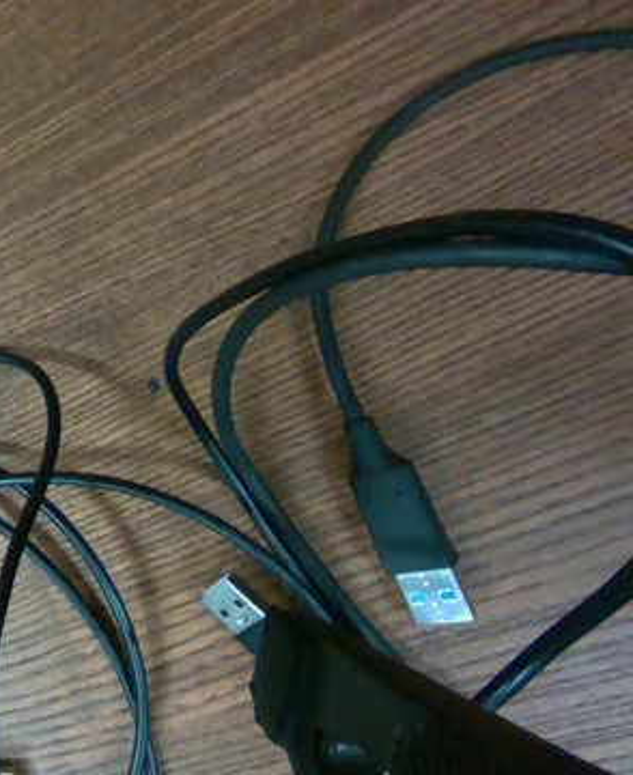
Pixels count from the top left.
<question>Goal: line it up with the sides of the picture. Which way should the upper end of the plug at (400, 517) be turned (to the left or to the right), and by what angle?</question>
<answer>turn it to the right by 24 degrees</answer>
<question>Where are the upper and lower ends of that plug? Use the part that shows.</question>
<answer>(357, 419) and (448, 625)</answer>
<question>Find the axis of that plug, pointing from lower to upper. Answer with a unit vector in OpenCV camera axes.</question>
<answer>(-0.36, -0.93, 0.04)</answer>
